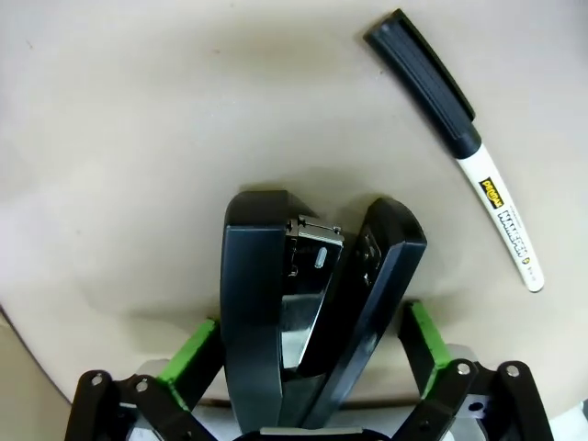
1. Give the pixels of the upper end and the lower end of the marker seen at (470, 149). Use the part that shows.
(380, 21) and (537, 291)
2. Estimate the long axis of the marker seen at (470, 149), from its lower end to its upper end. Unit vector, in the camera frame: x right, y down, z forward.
[-0.68, -0.62, -0.38]
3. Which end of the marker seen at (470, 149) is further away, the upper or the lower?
lower
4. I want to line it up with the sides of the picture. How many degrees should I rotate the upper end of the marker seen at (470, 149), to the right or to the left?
turn it 30° right
